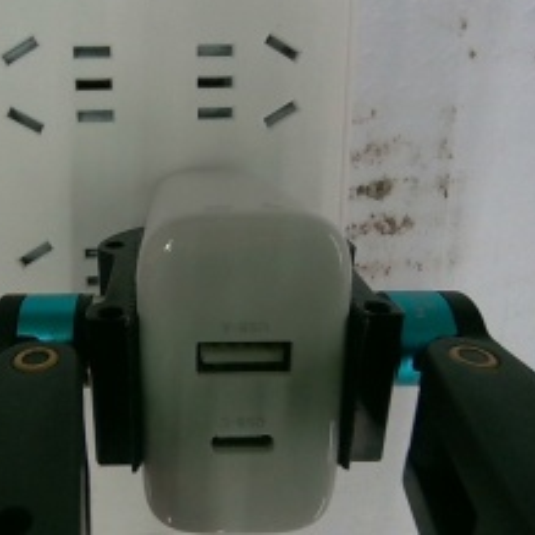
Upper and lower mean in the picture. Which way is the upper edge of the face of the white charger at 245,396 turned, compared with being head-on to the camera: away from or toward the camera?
toward the camera
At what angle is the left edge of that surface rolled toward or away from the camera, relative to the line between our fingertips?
toward the camera by 1°
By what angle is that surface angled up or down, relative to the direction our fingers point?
up by 4°
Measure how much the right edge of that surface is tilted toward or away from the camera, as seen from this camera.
away from the camera by 11°
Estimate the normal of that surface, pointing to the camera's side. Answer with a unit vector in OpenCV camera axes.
(0.21, 0.28, -0.94)
